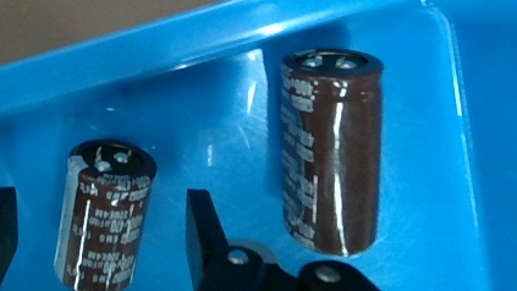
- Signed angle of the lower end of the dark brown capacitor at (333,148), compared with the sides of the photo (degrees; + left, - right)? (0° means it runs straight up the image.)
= 1
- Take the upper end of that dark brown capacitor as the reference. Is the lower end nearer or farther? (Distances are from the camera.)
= Farther
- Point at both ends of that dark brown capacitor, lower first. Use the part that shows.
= (332,254) and (334,49)
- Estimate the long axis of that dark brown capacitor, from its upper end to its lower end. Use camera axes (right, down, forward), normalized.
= [0.01, 0.90, 0.43]
